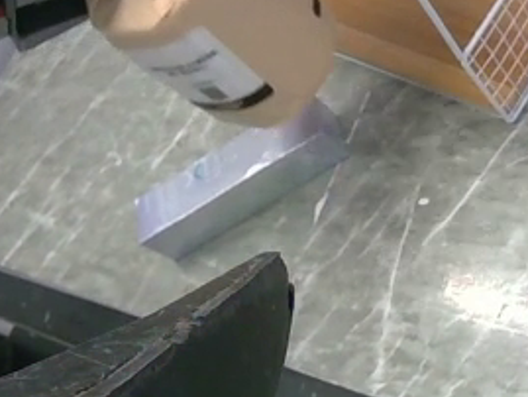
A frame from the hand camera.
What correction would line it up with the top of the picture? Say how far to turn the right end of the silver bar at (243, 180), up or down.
turn it down by 27 deg
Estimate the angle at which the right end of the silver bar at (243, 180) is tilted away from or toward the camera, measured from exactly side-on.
toward the camera by 25 deg
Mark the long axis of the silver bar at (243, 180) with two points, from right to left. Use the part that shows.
(342, 129) and (136, 235)
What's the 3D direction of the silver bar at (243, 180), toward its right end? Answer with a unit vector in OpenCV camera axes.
(0.81, -0.42, -0.41)
